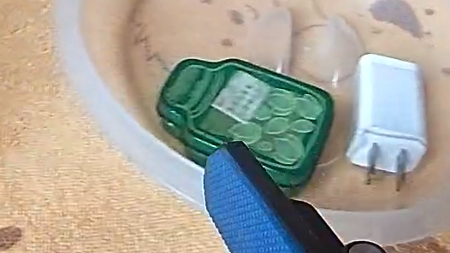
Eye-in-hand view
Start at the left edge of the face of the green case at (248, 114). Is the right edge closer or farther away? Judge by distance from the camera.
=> Farther away.
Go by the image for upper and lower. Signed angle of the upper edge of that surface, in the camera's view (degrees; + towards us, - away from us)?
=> -35
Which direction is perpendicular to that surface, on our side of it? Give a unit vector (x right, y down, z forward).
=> x=0.09, y=-0.56, z=-0.83
